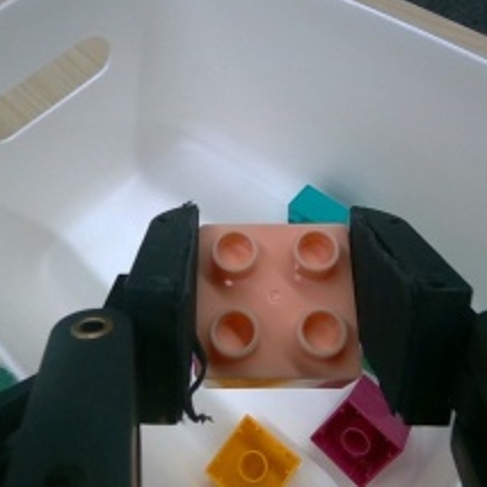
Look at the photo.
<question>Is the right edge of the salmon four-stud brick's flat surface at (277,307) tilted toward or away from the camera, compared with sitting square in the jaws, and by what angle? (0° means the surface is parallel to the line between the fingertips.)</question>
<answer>Toward by 2°</answer>
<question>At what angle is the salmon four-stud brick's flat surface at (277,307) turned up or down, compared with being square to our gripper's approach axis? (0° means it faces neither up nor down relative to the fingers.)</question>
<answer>Up by 42°</answer>
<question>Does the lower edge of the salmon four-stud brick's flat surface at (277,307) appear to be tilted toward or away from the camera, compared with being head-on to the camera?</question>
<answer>Toward</answer>
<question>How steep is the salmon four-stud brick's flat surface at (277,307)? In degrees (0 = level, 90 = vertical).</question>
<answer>9°</answer>
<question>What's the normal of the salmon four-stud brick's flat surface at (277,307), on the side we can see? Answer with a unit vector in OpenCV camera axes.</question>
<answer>[0.00, -0.36, -0.93]</answer>
